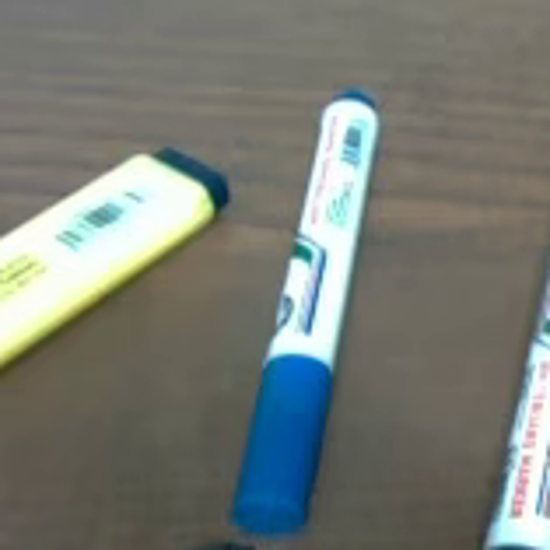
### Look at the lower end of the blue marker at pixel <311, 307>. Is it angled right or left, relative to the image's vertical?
left

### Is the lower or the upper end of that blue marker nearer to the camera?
lower

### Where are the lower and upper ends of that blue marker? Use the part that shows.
<263, 534> and <358, 91>

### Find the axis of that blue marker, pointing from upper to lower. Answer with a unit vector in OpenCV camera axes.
x=-0.16, y=0.75, z=-0.64

